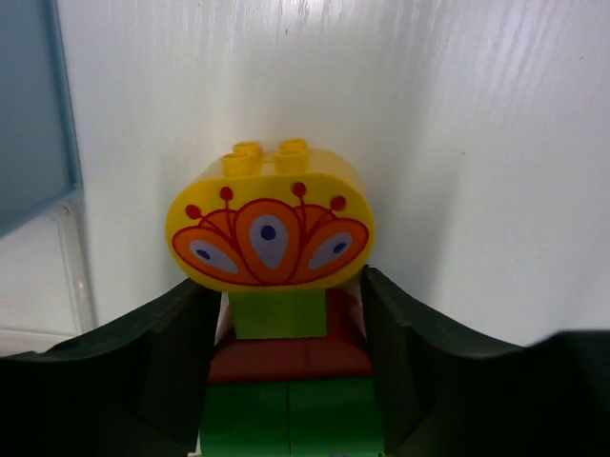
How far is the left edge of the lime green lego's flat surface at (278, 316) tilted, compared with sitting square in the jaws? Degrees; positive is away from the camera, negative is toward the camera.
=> 1
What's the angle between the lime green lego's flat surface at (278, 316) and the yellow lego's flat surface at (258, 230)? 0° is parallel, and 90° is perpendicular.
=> 3°
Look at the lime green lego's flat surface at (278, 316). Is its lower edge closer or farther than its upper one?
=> Farther
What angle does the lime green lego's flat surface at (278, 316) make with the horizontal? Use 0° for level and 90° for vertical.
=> 2°
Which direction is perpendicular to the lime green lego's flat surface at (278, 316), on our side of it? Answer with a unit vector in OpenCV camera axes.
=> x=-0.02, y=0.40, z=-0.92
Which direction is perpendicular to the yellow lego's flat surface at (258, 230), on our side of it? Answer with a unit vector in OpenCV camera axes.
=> x=-0.03, y=0.44, z=-0.90
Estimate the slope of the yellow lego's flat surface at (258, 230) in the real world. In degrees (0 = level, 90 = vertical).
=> 2°
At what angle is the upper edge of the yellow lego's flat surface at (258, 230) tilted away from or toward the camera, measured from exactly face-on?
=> 27° toward the camera
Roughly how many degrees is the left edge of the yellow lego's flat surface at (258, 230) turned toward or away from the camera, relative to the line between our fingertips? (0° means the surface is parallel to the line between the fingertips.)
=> 2° away from the camera
